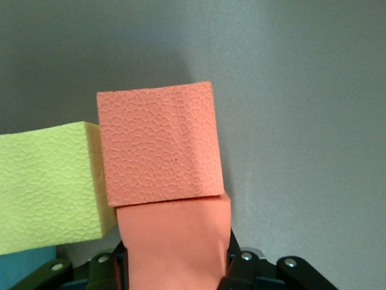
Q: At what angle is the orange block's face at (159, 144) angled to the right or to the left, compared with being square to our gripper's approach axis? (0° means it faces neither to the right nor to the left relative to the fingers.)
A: 0°
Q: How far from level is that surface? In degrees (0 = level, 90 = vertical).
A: 1°
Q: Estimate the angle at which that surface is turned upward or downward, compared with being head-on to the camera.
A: 3° upward
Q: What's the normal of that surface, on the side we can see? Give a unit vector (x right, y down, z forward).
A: [-0.01, -0.06, -1.00]
